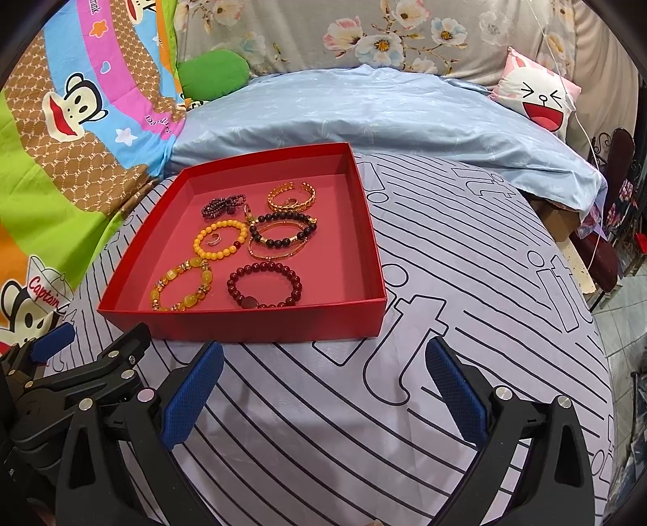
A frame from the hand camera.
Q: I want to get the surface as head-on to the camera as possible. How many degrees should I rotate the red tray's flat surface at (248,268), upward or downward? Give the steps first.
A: Normal (right, down, forward): (-0.08, -0.66, -0.74)
Result: turn it 43 degrees downward
